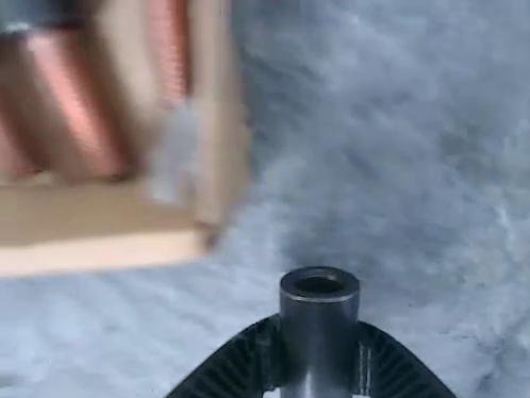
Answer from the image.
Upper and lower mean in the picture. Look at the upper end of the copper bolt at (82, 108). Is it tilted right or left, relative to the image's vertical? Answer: left
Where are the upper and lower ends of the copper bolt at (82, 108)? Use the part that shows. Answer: (48, 29) and (114, 178)
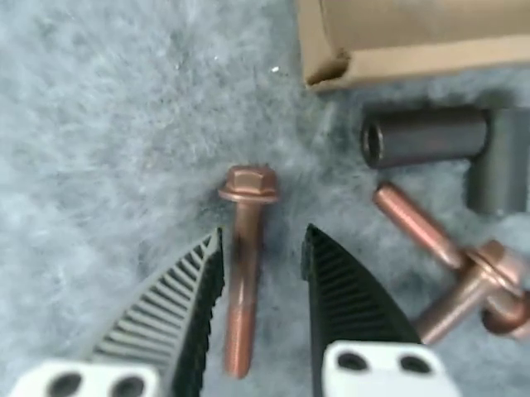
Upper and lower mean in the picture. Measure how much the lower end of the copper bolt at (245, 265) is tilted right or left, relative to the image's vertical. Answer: left by 4°
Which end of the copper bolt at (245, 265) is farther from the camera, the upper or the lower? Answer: lower
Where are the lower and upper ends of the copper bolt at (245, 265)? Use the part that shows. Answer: (236, 378) and (253, 164)
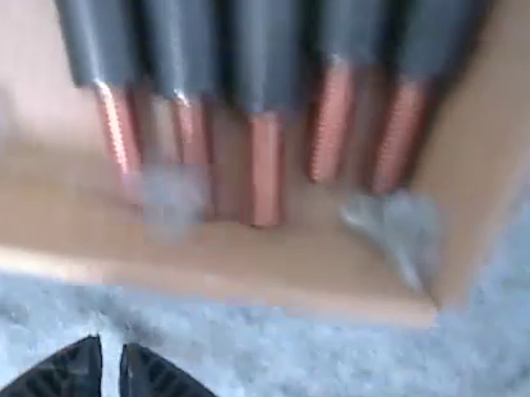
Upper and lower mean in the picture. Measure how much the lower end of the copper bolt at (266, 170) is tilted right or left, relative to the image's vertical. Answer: 0°
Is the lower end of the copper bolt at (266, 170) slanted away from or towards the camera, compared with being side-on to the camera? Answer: away
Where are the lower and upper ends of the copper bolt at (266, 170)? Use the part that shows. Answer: (266, 226) and (266, 113)
